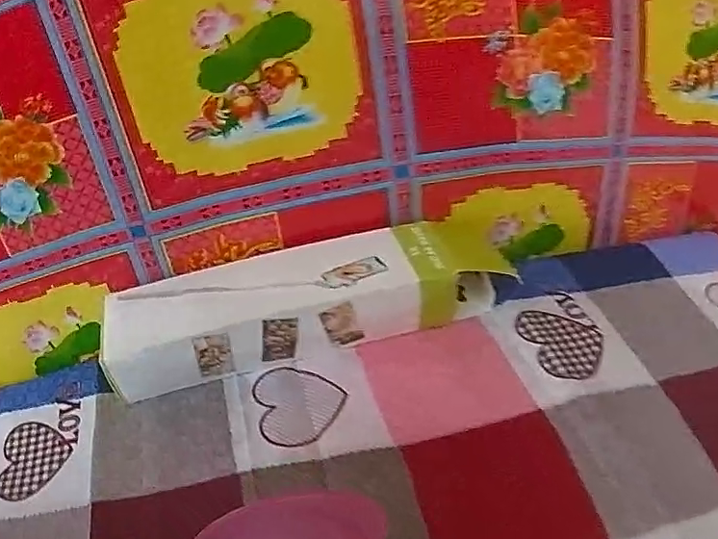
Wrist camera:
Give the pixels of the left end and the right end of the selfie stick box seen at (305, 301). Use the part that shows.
(100, 357) and (511, 254)

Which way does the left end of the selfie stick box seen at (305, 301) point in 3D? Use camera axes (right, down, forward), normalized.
x=-0.96, y=0.24, z=-0.12

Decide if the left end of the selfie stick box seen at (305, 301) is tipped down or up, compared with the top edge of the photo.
down

